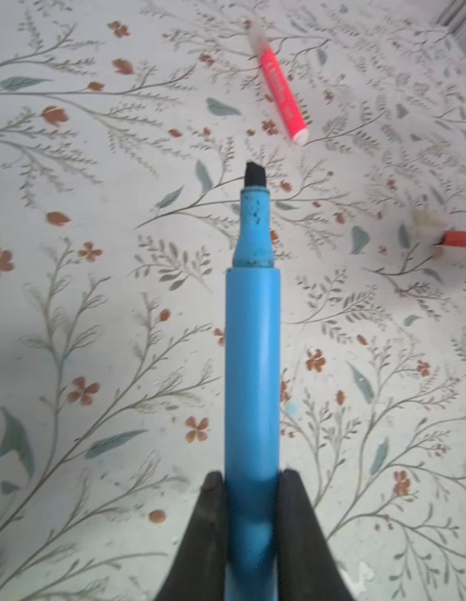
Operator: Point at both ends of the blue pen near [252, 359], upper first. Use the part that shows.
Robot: [254, 162] and [247, 600]
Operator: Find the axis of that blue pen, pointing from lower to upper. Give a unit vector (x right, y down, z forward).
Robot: x=0.01, y=-1.00, z=0.04
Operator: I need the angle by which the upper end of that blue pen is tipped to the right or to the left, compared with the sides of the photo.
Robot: 1 degree right
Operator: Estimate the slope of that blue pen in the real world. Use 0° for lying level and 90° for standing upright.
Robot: 20 degrees
